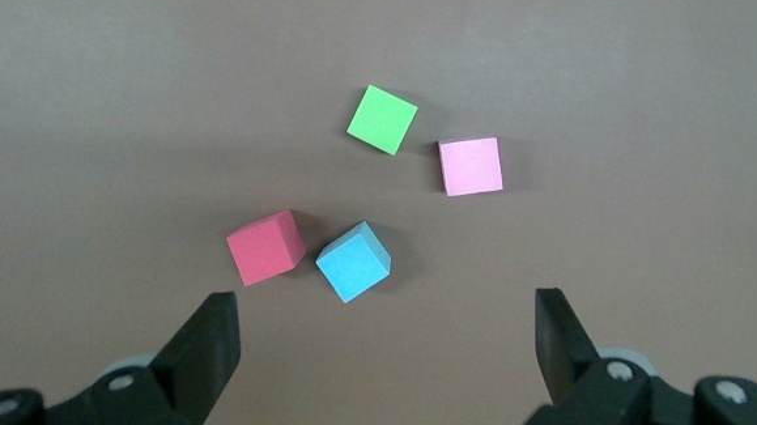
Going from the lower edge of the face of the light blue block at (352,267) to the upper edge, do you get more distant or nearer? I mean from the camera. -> Nearer.
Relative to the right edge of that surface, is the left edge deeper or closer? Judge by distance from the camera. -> Deeper.
